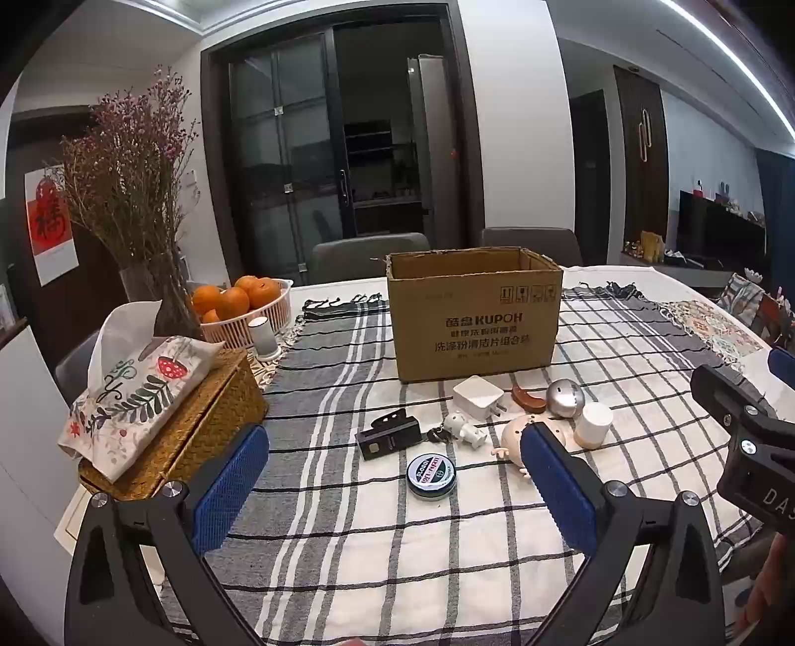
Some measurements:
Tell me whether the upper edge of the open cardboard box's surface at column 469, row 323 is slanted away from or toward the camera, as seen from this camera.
toward the camera

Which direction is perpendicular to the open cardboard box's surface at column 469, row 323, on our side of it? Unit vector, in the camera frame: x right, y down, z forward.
(0.02, 0.44, -0.90)

